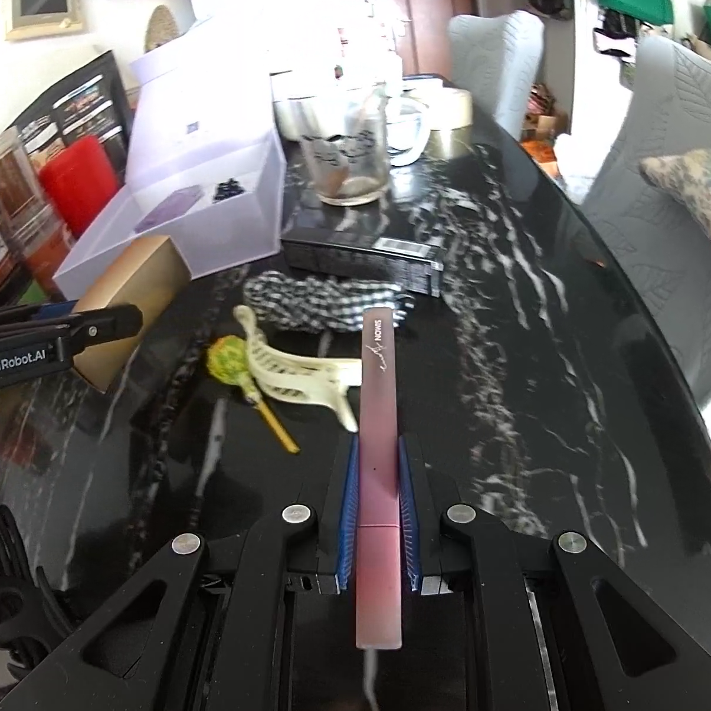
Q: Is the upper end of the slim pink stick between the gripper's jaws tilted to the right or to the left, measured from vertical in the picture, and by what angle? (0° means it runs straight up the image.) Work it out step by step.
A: Ends: upper (x=377, y=308); lower (x=378, y=649)
Result: 0 degrees
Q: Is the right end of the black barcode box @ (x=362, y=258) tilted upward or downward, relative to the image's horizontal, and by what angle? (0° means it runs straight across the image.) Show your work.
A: Ends: right (x=444, y=274); left (x=280, y=245)
Result: 10 degrees down
